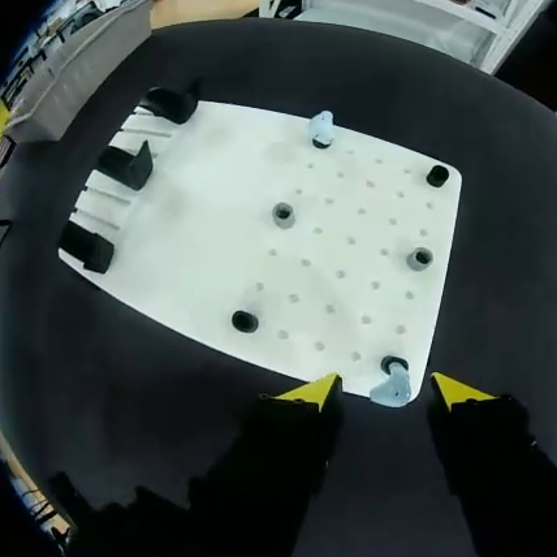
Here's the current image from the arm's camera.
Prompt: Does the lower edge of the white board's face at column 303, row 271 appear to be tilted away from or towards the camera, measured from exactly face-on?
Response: Towards.

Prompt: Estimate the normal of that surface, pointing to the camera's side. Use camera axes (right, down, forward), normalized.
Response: [-0.13, -0.21, -0.97]

